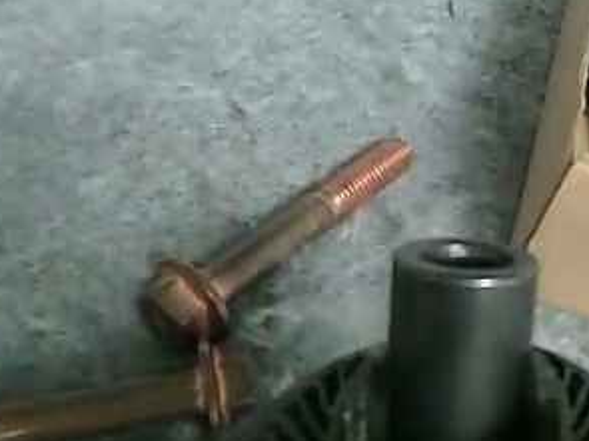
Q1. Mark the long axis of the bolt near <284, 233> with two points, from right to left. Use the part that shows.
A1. <408, 143> and <150, 329>

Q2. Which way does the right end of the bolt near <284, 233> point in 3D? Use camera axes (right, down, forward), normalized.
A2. x=0.68, y=-0.50, z=0.53

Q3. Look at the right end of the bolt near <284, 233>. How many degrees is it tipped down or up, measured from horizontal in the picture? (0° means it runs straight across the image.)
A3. 36° up

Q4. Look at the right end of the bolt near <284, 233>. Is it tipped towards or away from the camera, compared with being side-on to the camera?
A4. away

